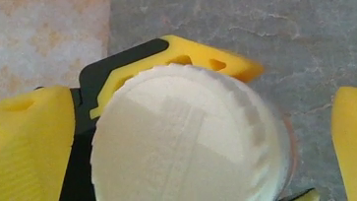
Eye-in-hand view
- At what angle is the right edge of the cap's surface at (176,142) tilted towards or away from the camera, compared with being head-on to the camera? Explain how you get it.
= Normal (right, down, forward): (-0.35, -0.02, -0.93)
Result: towards by 21°
